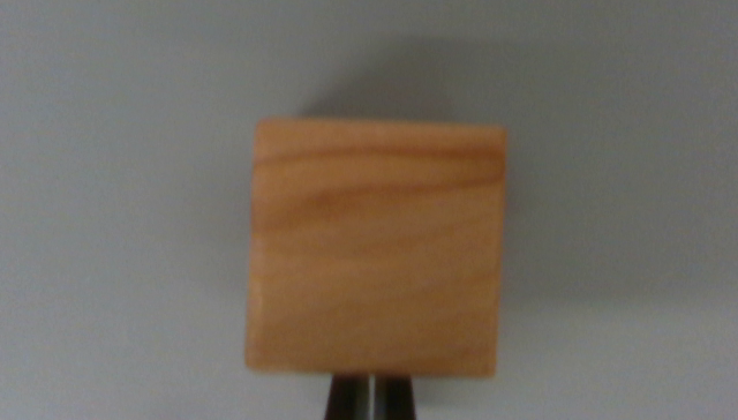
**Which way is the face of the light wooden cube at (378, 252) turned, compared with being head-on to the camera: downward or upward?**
down

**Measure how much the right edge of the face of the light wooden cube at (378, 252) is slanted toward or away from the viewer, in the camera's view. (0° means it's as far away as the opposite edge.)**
2° away

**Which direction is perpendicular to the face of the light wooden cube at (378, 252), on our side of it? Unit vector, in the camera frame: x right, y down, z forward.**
(0.03, 0.09, -1.00)

